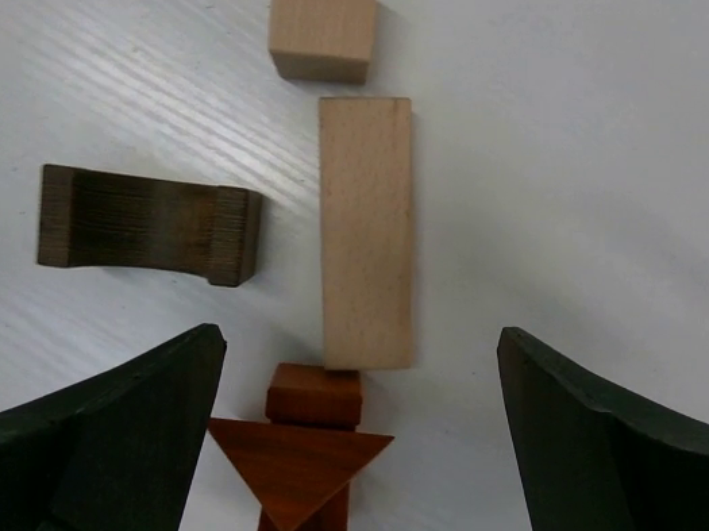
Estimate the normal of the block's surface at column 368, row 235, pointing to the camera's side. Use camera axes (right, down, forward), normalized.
x=0.00, y=0.09, z=-1.00
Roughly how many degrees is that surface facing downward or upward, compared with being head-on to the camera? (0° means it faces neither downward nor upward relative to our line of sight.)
downward by 2°
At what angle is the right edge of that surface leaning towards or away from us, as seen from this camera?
away from us by 2°
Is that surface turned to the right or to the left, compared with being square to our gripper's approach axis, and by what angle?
to the right by 4°
